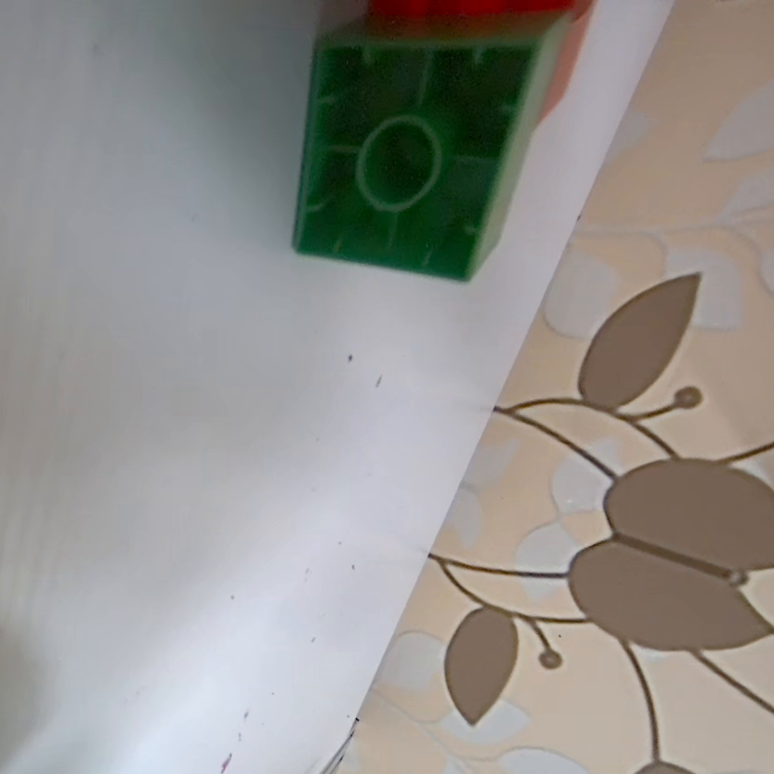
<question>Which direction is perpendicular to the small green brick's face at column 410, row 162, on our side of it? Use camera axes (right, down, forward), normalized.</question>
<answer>(-0.30, 0.37, -0.88)</answer>
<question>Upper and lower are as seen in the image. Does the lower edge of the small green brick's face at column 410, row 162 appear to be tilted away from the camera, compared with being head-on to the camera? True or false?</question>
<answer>true</answer>
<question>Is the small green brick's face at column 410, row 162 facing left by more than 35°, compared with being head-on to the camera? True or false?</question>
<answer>false</answer>
